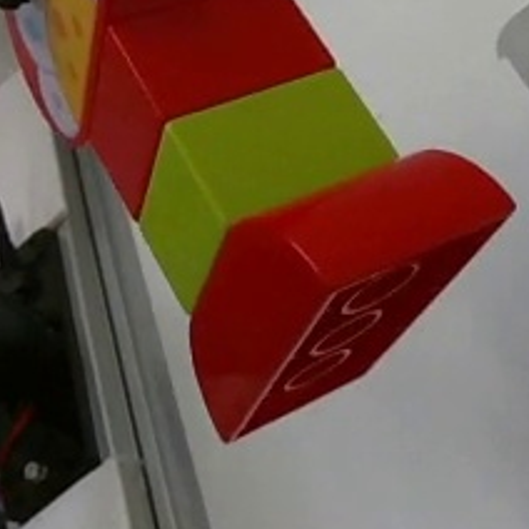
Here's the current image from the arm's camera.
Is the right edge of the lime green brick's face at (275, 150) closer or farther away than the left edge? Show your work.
Normal (right, down, forward): (0.21, -0.44, -0.87)
Result: farther away
